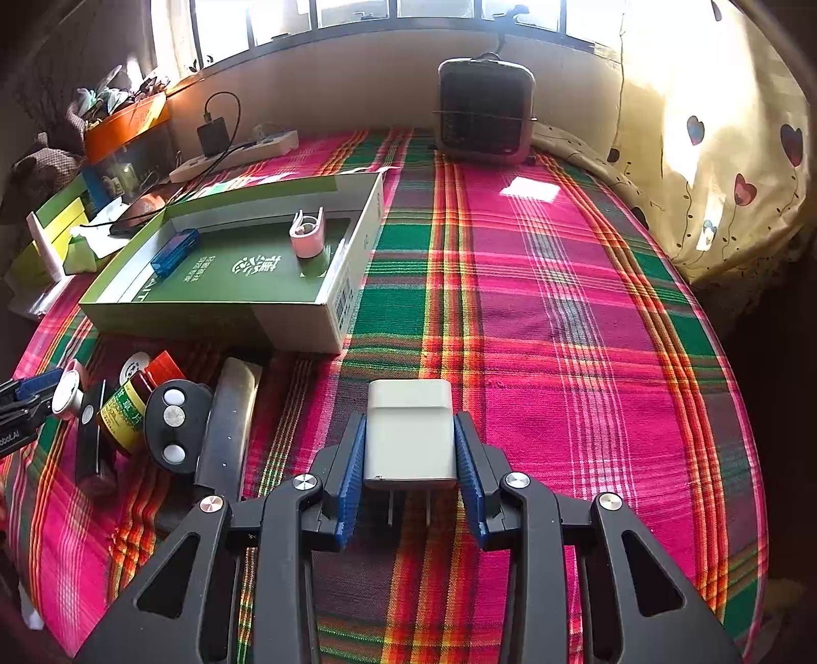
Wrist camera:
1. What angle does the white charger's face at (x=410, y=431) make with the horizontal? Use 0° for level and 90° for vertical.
5 degrees
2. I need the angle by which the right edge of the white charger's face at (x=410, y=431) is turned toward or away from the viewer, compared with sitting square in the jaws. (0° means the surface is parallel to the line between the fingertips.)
3 degrees toward
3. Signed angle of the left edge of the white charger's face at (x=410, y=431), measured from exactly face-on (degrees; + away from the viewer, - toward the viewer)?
2
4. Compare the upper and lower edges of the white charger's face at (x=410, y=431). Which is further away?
upper
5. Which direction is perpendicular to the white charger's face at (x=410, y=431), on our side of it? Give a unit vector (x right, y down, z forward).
(-0.04, -0.59, -0.81)
